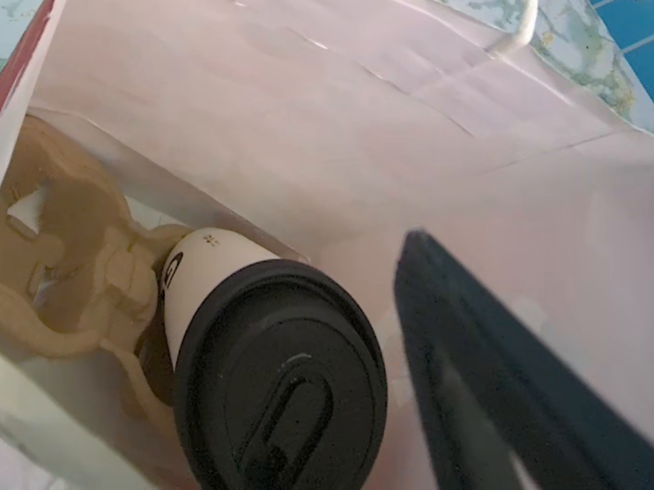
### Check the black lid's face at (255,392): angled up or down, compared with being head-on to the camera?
Down.

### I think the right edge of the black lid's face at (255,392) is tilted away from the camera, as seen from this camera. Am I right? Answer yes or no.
Yes.

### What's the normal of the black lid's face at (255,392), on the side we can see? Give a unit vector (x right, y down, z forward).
[0.45, 0.16, -0.88]

